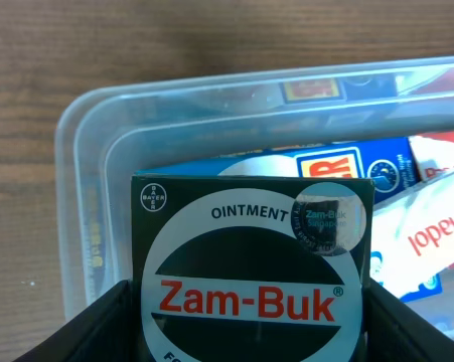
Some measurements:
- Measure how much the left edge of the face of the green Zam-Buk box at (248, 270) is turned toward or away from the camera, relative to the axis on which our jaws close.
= 7 degrees away
